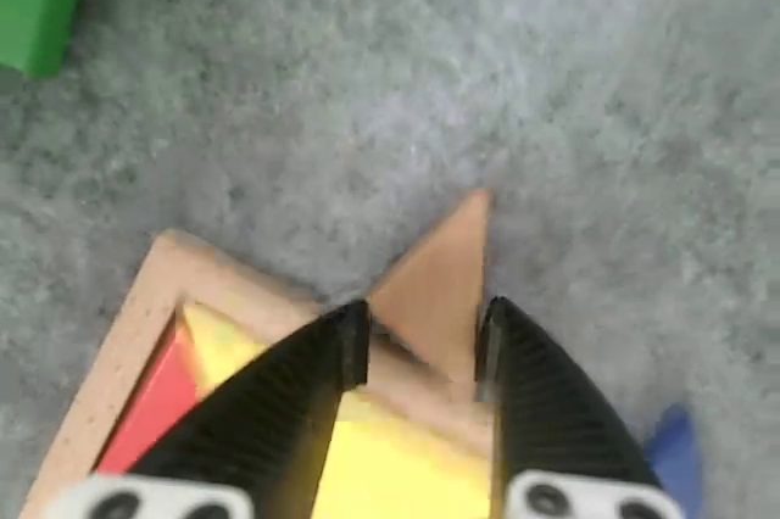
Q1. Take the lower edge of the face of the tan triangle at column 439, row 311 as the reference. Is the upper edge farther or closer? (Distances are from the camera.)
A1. closer

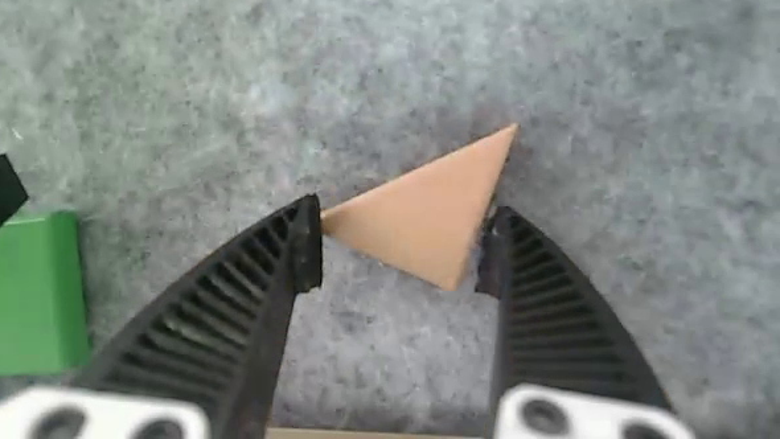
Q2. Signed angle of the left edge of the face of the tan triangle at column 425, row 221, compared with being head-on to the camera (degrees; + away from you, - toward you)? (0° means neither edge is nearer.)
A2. 6

